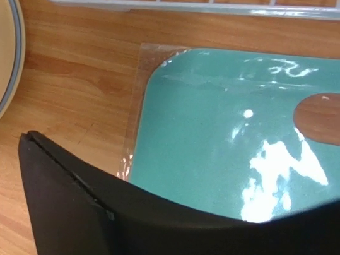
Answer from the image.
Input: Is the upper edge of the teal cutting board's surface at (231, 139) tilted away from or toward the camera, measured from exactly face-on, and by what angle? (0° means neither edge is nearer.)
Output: 3° toward the camera
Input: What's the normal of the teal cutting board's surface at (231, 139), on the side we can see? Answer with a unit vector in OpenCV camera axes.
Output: [-0.04, 0.03, -1.00]
